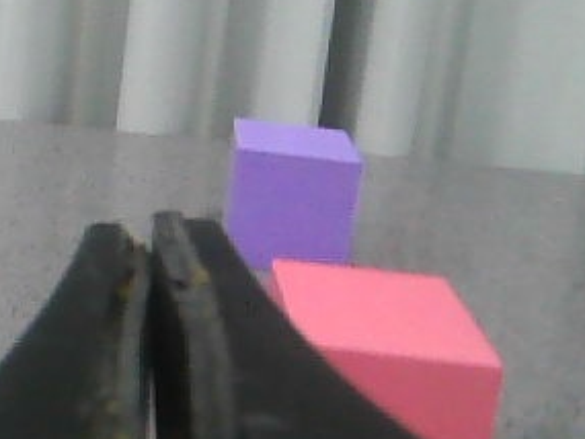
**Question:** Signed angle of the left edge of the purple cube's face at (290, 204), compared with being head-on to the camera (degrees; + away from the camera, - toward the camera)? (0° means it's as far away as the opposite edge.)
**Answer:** -5

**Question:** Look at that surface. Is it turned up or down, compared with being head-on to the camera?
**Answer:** down

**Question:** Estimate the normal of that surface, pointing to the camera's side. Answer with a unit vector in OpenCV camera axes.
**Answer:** x=0.08, y=0.35, z=-0.93

